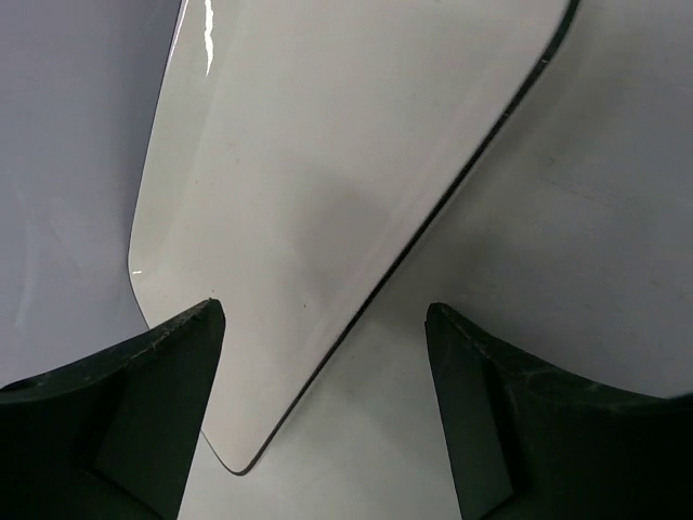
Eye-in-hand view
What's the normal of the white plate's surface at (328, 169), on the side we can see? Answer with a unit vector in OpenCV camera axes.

[-0.65, 0.16, -0.74]

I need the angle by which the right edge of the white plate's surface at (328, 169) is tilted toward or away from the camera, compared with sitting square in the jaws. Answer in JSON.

{"direction": "toward", "degrees": 41}

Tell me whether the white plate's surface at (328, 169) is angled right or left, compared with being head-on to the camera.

left

